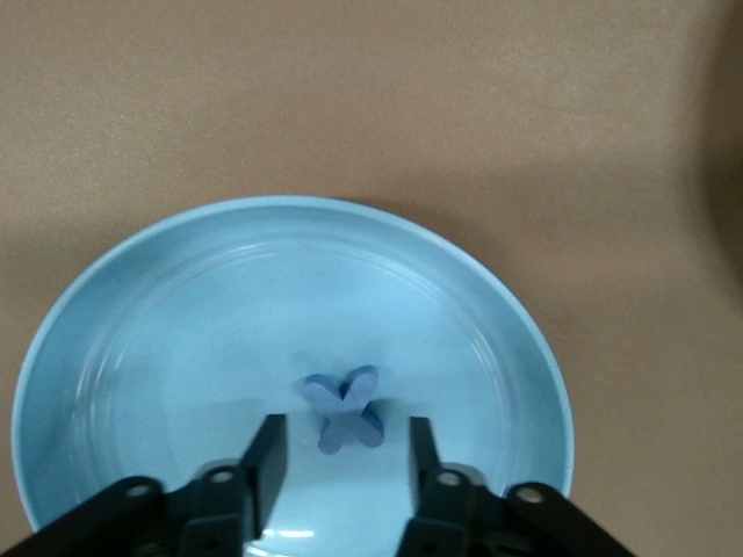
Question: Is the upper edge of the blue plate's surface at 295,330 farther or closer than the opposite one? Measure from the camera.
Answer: Closer

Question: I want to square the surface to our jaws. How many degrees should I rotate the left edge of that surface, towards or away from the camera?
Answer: 0 deg

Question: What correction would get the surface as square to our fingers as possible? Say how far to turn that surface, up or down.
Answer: Turn it 11 deg up

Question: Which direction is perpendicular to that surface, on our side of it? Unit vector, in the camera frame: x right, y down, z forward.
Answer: x=-0.01, y=0.26, z=-0.96

